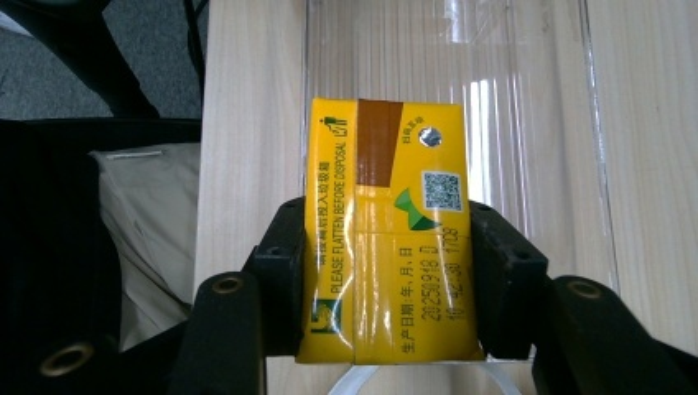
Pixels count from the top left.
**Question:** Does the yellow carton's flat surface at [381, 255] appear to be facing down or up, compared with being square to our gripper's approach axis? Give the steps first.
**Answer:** Normal (right, down, forward): [0.02, -0.18, -0.98]
Fingers: [-0.01, -0.31, 0.95]
Result: up

